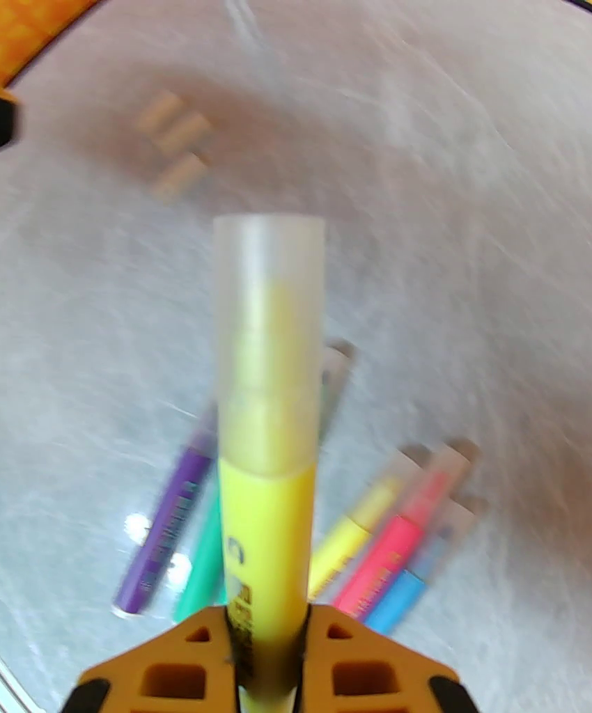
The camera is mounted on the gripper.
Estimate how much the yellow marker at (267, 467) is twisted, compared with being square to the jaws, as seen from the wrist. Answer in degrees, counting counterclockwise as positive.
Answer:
-1
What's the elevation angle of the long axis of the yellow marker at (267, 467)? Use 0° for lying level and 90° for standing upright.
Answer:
23 deg
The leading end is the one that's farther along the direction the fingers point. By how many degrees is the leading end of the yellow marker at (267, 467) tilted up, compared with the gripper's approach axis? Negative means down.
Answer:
74
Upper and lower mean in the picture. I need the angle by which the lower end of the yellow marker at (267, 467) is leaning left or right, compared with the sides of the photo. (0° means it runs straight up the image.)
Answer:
1 deg left
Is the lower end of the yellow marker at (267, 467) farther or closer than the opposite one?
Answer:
farther
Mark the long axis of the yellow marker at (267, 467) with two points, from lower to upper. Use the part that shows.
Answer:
(263, 712) and (268, 215)
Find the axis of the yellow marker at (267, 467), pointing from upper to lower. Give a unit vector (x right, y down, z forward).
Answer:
x=-0.01, y=0.99, z=0.14
